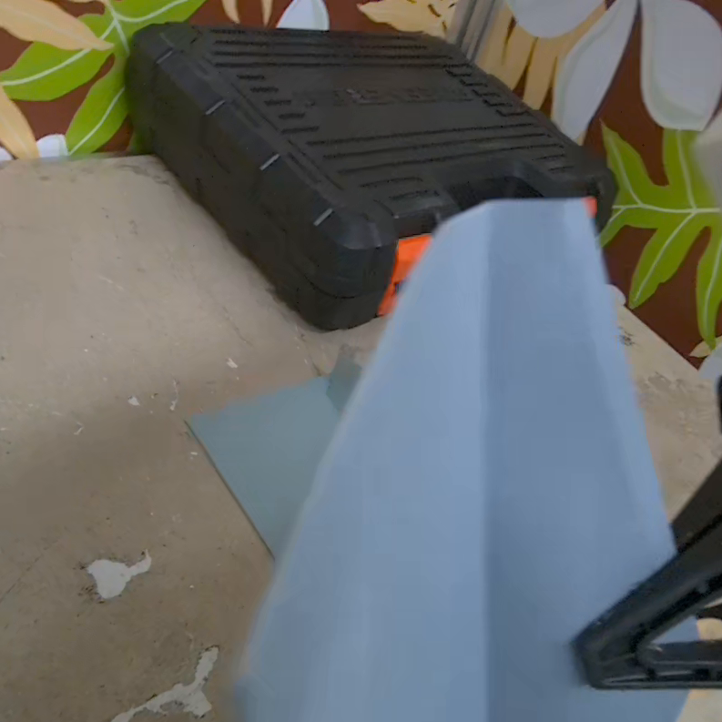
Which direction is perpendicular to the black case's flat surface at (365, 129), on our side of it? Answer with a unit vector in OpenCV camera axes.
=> [0.29, -0.75, -0.59]
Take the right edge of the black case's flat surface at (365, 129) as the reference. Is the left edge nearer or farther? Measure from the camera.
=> Nearer
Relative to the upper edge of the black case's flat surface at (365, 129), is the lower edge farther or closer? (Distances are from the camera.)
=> Closer
